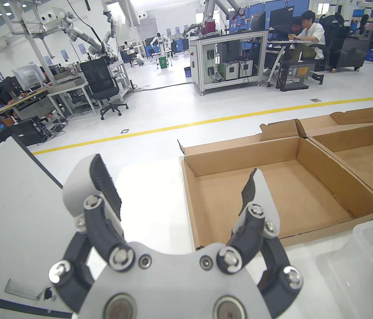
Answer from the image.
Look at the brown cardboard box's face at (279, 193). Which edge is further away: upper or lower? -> The upper edge
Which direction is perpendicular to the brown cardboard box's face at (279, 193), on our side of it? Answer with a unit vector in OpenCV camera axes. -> x=-0.13, y=-0.77, z=-0.63
